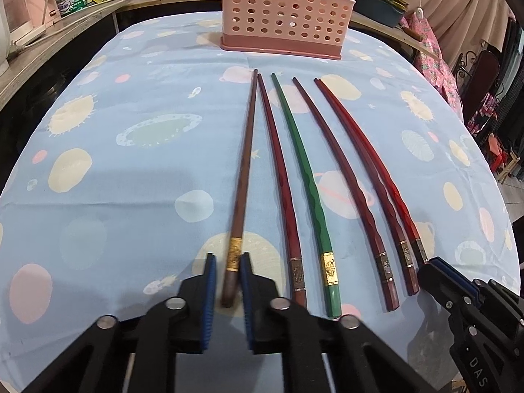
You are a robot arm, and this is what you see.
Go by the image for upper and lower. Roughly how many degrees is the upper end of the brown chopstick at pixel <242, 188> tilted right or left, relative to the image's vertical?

Right by 7 deg.

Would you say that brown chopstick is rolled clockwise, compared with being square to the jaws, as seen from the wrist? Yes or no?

Yes.

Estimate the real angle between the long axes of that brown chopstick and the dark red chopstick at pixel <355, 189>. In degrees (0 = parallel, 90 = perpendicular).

16 deg.

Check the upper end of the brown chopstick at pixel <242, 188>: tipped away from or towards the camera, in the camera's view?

Away.

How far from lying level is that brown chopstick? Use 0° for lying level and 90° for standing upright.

0 deg.

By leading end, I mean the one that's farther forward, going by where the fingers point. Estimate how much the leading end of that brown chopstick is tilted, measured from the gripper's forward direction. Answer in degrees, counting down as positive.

-45

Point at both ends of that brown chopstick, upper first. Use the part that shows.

<255, 69> and <226, 307>

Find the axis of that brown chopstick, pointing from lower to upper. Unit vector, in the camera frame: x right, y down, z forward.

[0.06, -0.85, 0.52]

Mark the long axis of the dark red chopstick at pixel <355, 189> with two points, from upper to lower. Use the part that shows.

<293, 78> and <393, 310>

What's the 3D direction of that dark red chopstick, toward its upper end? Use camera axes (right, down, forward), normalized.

[-0.21, -0.85, 0.48]

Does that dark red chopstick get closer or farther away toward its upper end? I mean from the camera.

Farther away.

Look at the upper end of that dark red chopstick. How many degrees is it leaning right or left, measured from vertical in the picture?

Left by 23 deg.

